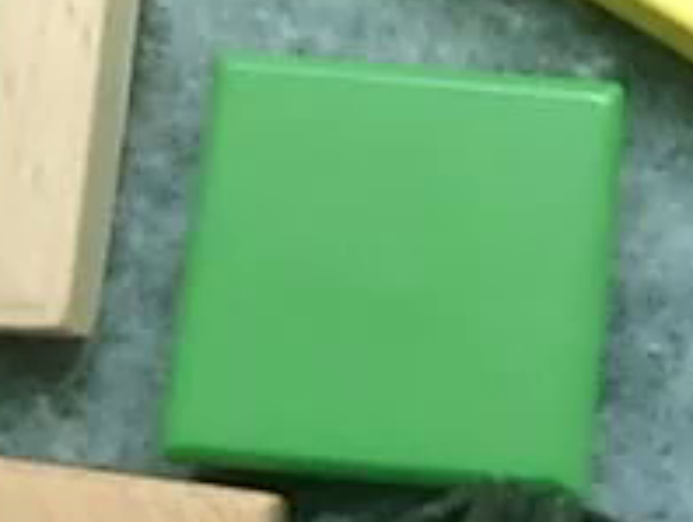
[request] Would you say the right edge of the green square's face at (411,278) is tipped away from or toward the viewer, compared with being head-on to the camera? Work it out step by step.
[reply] Normal (right, down, forward): (-0.19, -0.18, -0.96)
Result: Toward the viewer.
